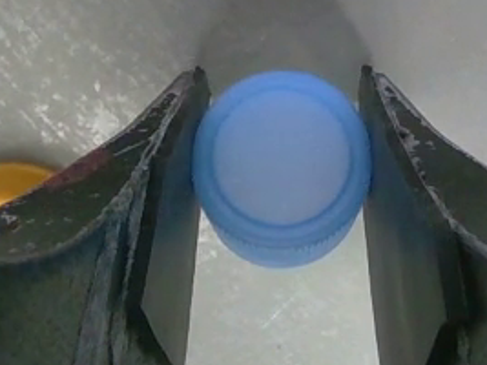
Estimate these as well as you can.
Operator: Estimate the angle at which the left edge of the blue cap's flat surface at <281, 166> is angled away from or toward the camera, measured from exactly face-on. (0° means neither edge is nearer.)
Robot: 1 degree away from the camera.
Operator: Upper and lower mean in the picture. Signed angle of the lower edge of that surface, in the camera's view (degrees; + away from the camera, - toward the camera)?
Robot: 1
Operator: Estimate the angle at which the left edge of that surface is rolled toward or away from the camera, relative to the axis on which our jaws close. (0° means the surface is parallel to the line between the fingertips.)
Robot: 0 degrees.
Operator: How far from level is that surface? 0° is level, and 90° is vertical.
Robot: 33 degrees.
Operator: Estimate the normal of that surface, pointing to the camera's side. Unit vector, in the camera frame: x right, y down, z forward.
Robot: (-0.06, 0.04, -1.00)
